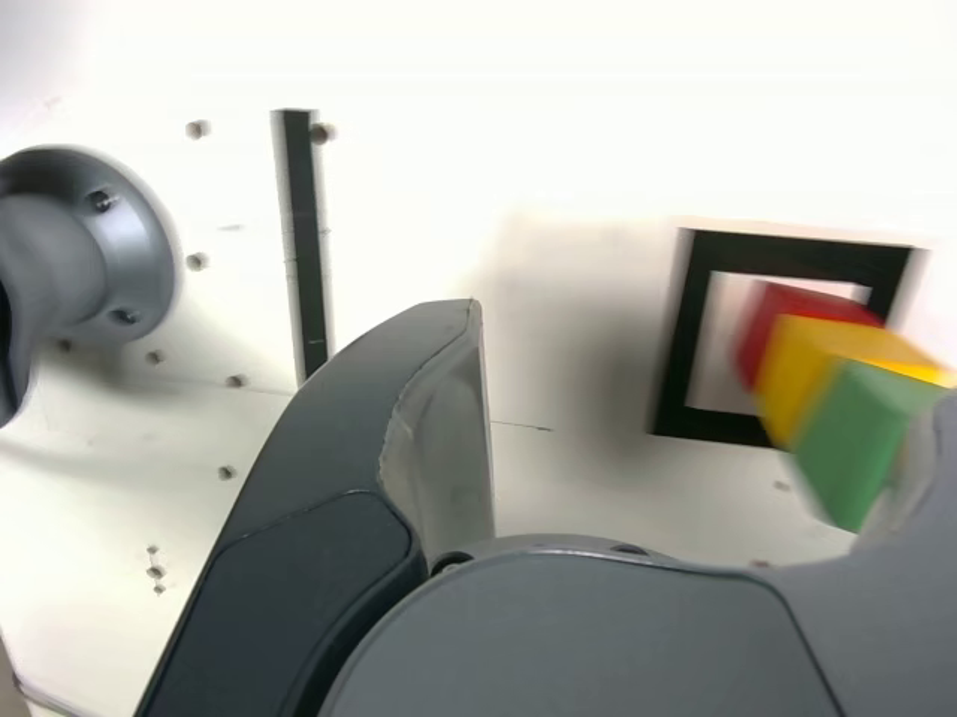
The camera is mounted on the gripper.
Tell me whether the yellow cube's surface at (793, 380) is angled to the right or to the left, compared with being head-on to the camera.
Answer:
to the left
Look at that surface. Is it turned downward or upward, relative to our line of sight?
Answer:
upward
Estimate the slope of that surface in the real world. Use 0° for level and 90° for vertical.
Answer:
88 deg
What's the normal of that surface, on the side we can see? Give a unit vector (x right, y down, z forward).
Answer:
(-0.99, -0.15, 0.06)
